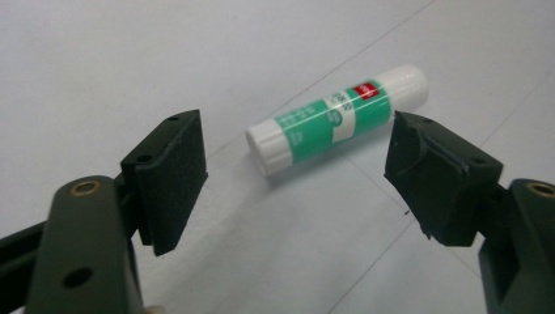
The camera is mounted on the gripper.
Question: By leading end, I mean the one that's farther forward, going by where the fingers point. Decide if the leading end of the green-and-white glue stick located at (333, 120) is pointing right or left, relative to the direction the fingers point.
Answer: right

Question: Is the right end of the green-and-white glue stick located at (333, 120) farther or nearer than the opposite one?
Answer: farther

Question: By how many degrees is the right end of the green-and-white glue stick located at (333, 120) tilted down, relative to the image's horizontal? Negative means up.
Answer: -24

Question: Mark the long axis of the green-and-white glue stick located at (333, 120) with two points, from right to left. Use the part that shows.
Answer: (425, 79) and (252, 155)

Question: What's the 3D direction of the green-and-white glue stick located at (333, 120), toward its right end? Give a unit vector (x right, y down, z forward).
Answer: x=0.89, y=-0.40, z=0.19

